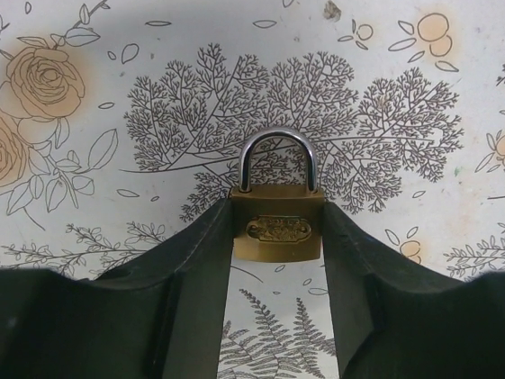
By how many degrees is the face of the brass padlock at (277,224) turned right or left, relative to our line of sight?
0°
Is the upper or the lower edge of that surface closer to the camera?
upper
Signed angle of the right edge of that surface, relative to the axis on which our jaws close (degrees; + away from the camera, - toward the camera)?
1
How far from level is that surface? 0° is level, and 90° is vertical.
6°
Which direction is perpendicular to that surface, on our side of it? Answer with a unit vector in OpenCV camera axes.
(-0.07, 0.36, -0.93)
